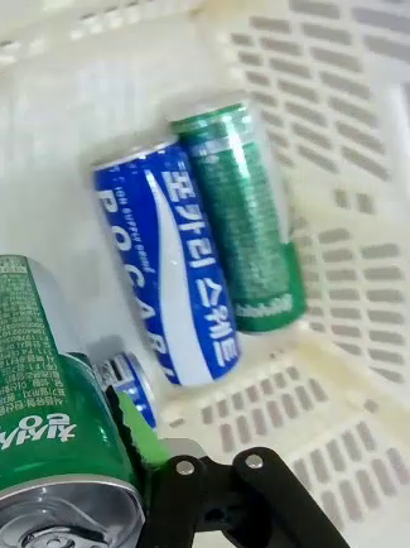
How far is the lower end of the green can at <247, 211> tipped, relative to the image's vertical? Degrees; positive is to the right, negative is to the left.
16
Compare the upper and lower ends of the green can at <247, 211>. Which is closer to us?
Upper.
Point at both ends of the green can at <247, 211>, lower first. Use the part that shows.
<276, 329> and <208, 96>
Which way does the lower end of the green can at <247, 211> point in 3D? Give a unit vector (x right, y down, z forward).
[0.27, 0.90, 0.35]
